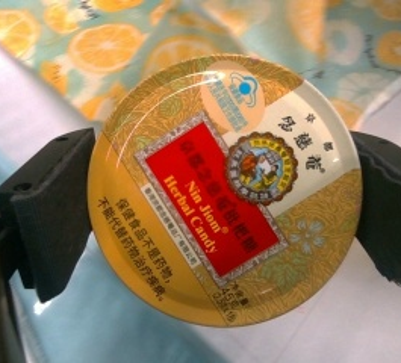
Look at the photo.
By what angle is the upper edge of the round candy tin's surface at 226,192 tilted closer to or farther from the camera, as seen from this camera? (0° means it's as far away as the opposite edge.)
5° closer
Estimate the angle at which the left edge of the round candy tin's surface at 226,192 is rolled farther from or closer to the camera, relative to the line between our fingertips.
2° farther
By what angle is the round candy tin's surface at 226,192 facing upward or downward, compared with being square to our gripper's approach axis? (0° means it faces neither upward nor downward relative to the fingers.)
14° up
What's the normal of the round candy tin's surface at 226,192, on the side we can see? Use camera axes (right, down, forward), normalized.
(-0.03, 0.05, -1.00)
